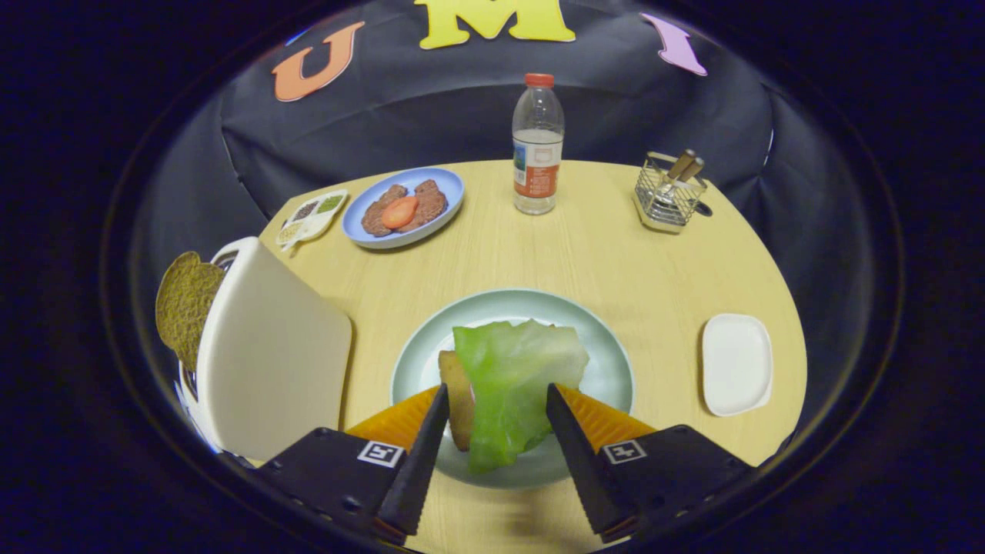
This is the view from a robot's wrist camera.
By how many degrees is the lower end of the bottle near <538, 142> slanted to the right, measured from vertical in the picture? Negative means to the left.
-2
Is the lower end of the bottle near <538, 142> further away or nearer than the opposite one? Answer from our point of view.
further away
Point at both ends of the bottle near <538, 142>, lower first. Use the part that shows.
<533, 214> and <539, 73>
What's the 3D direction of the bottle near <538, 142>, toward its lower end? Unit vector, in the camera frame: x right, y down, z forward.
[0.05, 0.64, 0.77]
